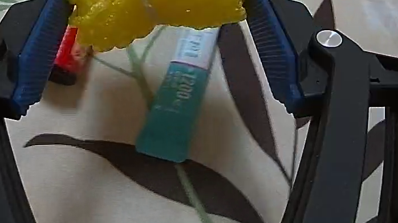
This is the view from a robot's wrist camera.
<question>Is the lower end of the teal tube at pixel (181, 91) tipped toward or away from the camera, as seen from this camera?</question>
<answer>Toward</answer>
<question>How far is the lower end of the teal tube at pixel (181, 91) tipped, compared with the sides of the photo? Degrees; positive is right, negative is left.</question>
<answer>-18</answer>
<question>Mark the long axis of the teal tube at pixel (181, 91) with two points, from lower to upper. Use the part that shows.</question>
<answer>(158, 158) and (202, 23)</answer>
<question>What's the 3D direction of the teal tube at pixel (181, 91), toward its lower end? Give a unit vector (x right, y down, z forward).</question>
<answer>(-0.26, 0.96, -0.13)</answer>
